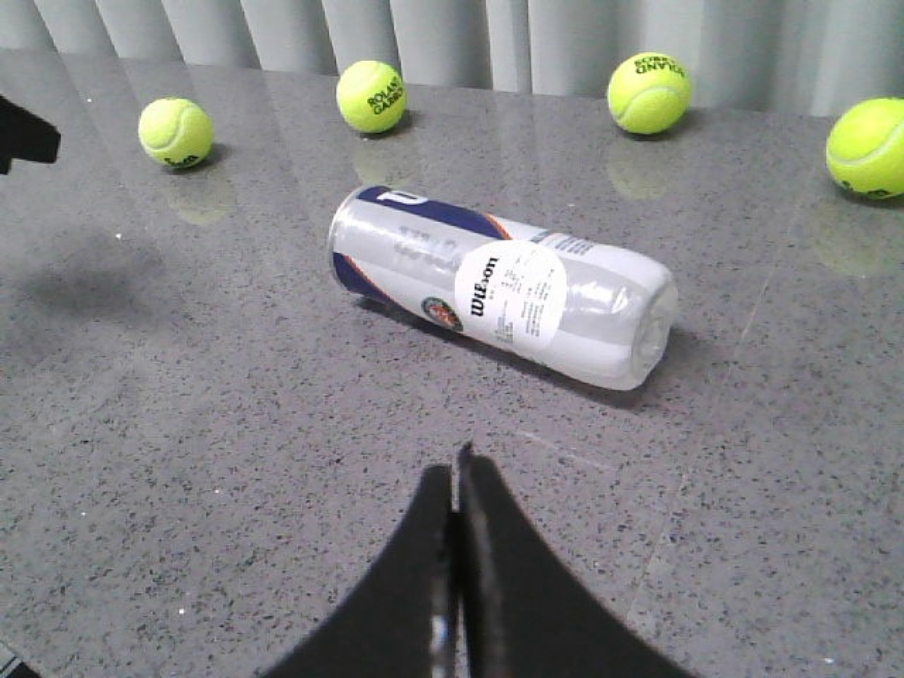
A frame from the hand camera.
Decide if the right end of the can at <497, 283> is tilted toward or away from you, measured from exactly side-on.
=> Toward me.
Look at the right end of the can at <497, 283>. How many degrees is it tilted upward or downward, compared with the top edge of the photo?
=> 20° downward.
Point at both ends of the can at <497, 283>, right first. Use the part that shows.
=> <666, 344> and <332, 223>
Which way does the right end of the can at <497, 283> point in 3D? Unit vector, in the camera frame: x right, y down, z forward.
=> [0.80, 0.34, -0.49]
